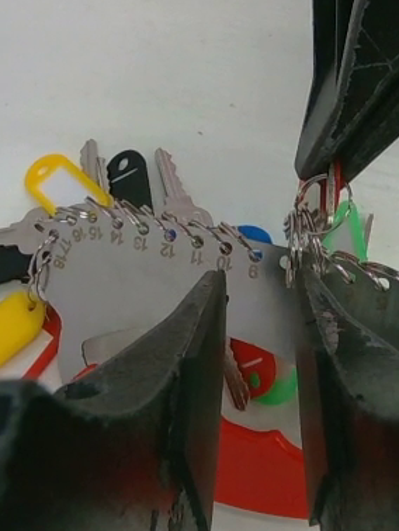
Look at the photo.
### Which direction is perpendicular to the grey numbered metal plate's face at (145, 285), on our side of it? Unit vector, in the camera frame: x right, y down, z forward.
(-0.40, 0.09, -0.91)

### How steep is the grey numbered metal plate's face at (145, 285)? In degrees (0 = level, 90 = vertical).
29°

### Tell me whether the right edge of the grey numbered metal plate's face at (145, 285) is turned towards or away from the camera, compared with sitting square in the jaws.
towards the camera

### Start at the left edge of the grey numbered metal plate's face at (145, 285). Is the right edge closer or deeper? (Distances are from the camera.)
closer

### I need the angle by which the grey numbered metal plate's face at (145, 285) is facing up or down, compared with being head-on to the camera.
8° down

